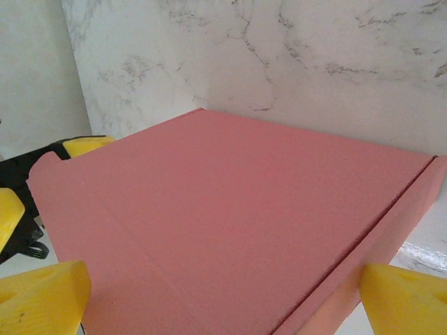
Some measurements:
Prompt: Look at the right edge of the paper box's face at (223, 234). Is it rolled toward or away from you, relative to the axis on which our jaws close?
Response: Toward

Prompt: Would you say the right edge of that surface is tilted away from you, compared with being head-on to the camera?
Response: No

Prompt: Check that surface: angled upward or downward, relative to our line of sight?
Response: Up

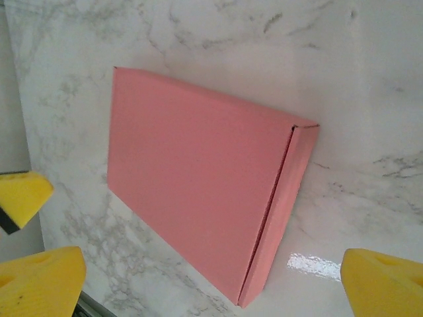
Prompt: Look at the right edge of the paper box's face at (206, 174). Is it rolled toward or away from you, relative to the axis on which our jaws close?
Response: Toward

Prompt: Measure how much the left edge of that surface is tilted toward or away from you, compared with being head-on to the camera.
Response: 44° away

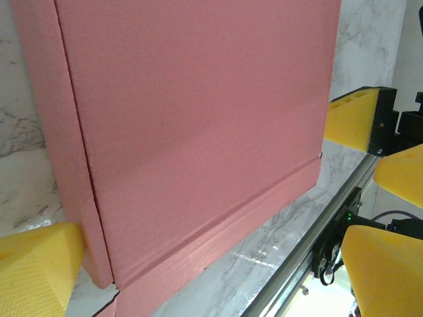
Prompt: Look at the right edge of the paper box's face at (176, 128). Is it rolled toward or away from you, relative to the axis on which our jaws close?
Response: Away

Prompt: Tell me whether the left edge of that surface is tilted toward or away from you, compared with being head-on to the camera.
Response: Toward

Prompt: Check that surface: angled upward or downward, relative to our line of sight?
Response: Down

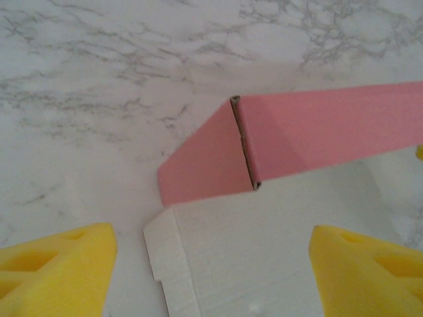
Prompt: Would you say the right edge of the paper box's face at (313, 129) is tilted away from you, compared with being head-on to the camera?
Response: Yes

